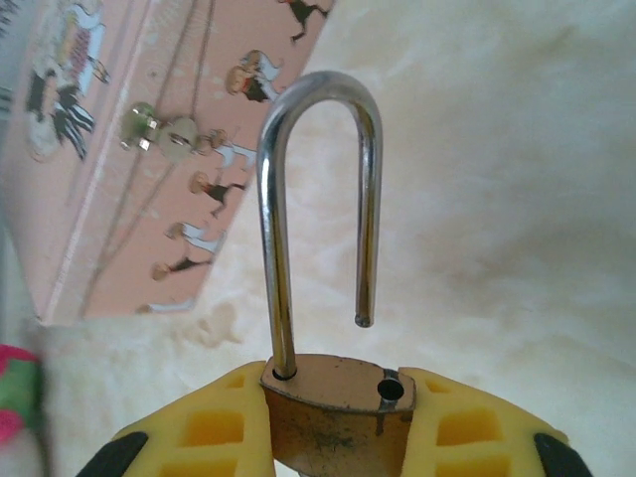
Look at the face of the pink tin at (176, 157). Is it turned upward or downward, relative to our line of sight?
down
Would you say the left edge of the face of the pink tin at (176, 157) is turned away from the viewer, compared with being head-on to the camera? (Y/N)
N
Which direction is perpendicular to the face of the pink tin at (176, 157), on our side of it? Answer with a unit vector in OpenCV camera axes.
x=0.64, y=0.54, z=-0.55
